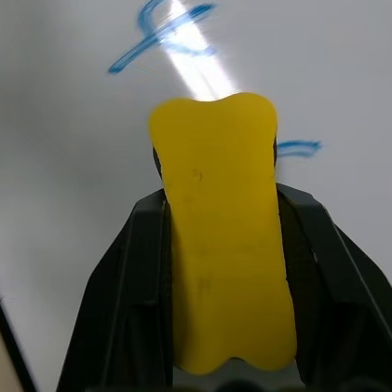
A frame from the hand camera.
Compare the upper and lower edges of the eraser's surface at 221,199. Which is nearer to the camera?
Lower

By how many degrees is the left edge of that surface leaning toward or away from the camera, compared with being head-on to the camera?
Toward by 3 deg

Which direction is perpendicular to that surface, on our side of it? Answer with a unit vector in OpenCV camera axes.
(-0.01, -0.33, -0.95)

